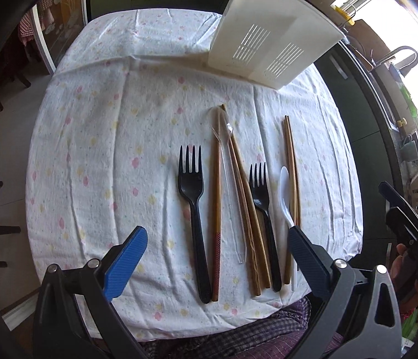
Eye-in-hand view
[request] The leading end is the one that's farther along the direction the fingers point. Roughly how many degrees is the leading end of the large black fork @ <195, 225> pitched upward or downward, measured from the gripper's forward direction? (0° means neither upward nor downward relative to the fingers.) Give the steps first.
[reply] Ends: upper <186, 145>; lower <208, 303>
Axis, lower to upper (right, down, forward): [-0.12, -0.98, 0.17]
Fingers: [0.04, -0.26, 0.97]
Result: up by 66°
